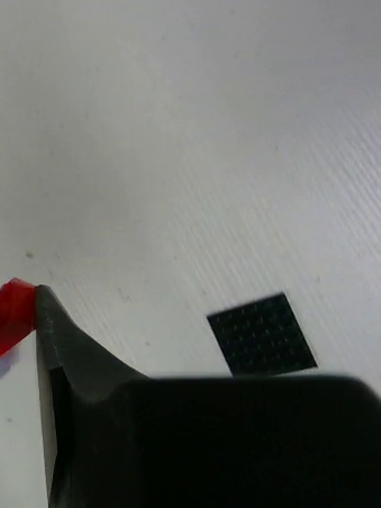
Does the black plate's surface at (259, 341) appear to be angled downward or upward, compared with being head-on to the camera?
Down.
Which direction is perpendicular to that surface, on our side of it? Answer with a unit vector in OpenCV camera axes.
[-0.14, 0.18, -0.97]
